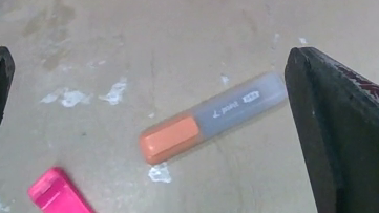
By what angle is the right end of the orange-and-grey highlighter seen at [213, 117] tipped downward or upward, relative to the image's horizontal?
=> Up by 26°.
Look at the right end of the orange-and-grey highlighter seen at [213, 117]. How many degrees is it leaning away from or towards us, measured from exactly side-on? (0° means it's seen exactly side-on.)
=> Away by 6°.
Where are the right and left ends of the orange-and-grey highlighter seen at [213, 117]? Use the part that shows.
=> [282, 83] and [142, 152]
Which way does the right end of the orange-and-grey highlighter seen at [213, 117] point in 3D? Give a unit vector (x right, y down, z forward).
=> [0.91, -0.42, 0.06]
